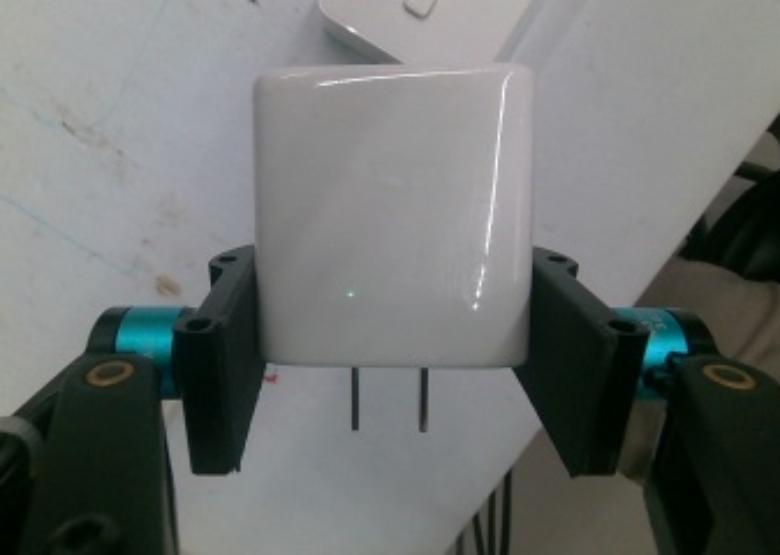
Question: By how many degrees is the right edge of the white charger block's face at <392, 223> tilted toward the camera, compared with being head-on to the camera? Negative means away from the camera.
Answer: -2

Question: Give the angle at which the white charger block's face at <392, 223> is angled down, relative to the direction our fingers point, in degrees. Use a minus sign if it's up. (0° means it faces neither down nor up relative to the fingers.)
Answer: -11

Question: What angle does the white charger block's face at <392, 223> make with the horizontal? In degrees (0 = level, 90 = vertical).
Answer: 3 deg

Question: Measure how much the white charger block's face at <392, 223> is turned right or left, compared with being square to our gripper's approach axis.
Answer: 3 deg left

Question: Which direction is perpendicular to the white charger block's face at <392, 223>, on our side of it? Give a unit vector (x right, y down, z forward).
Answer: x=0.03, y=0.12, z=-0.99

